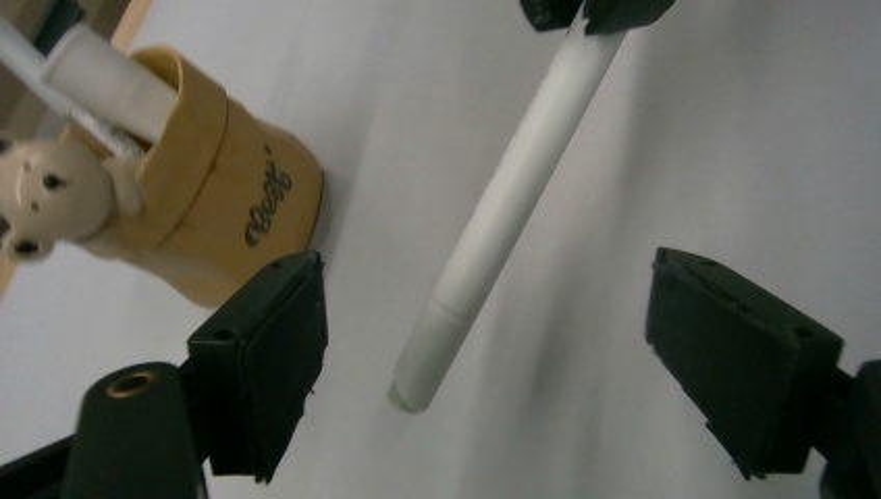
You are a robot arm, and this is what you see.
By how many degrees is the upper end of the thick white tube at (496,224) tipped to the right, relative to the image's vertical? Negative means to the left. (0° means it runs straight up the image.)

27

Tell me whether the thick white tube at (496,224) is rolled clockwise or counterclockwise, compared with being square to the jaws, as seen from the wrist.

Clockwise

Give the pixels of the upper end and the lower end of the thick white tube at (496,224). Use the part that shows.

(599,22) and (402,408)

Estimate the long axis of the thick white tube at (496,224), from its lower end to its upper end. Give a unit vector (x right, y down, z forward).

(0.45, -0.89, -0.09)

